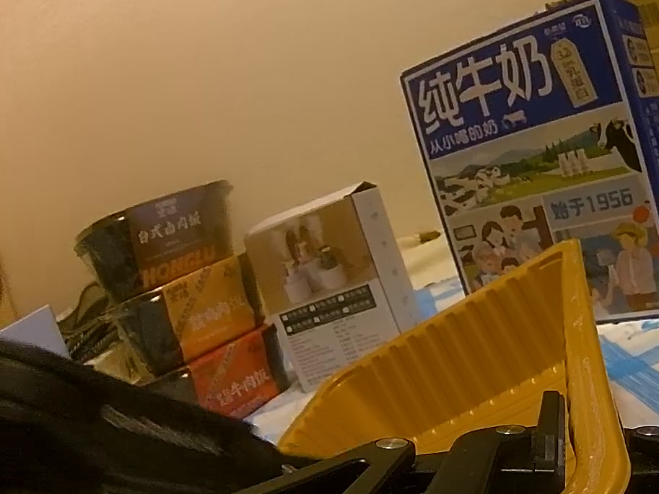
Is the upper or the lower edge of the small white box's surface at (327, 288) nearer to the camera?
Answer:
Upper.
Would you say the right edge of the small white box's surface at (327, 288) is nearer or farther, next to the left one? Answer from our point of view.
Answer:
Nearer.
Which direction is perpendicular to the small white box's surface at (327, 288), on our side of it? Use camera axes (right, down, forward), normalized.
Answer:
(-0.32, 0.15, -0.94)
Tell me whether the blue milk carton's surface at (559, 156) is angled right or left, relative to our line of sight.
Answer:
Left.
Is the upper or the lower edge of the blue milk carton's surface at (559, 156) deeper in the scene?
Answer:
Lower.
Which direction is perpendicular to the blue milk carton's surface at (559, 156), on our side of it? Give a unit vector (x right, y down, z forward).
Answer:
(-0.73, 0.29, -0.61)
